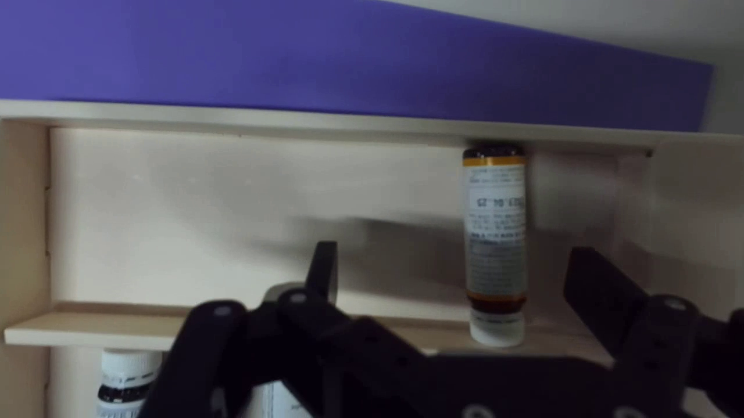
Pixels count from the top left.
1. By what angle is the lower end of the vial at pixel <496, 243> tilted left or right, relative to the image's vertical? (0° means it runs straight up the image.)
2° right.
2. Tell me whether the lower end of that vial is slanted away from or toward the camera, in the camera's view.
Away from the camera.
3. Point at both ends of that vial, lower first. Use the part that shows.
<499, 346> and <494, 144>
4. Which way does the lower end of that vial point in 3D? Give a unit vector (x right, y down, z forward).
[0.05, 1.00, 0.07]
